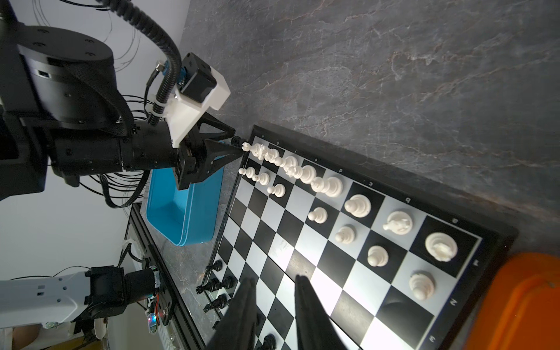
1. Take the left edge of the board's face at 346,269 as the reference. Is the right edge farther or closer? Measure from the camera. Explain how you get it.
Normal (right, down, forward): x=-0.62, y=-0.10, z=-0.78
Result: Closer
